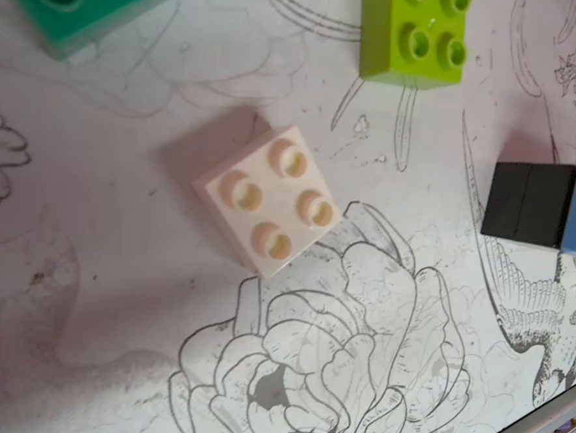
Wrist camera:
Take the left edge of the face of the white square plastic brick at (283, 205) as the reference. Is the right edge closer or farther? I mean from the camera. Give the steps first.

Normal (right, down, forward): x=0.30, y=0.08, z=-0.95
Result: Farther

